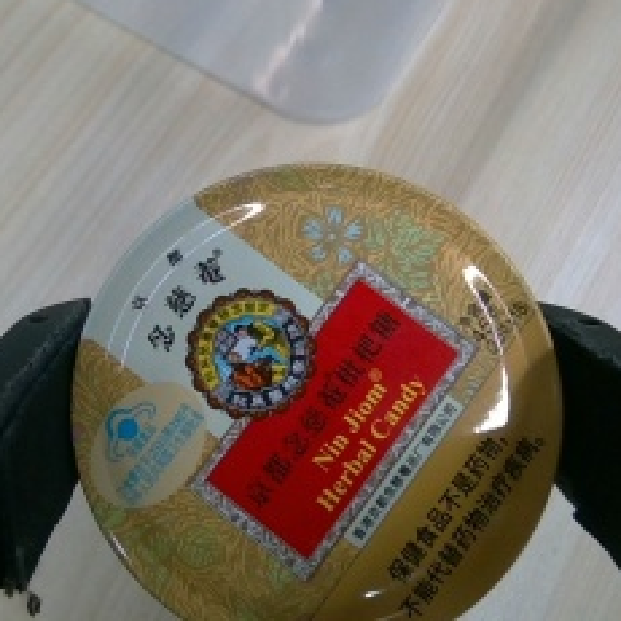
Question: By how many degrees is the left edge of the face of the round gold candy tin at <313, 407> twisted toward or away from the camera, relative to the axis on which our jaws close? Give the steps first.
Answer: Normal (right, down, forward): x=0.08, y=-0.03, z=-1.00
Line between the fingertips: x=1.00, y=0.00, z=0.10
Result: 1 deg away.

